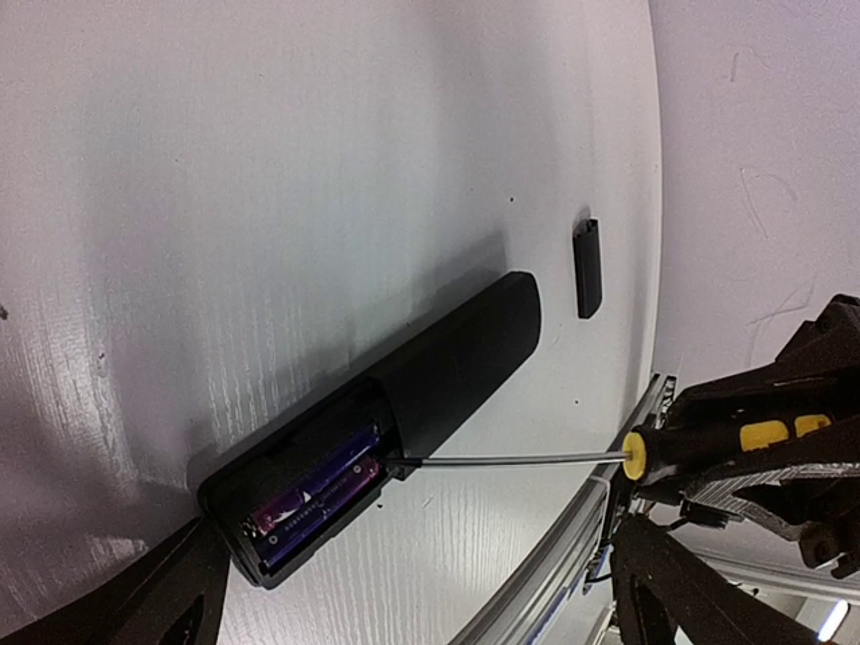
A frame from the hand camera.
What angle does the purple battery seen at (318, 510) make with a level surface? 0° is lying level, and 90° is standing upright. 2 deg.
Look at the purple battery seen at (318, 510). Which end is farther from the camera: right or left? Right.
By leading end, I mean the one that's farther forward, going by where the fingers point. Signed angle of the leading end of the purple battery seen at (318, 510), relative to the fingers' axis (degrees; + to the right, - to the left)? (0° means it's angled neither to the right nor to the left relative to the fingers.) 38
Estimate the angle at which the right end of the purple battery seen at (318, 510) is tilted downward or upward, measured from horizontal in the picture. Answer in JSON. {"direction": "up", "degrees": 40}
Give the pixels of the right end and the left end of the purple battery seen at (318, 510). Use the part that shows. (376, 461) and (259, 559)
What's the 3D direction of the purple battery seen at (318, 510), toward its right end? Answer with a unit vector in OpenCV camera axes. x=0.60, y=-0.43, z=0.68
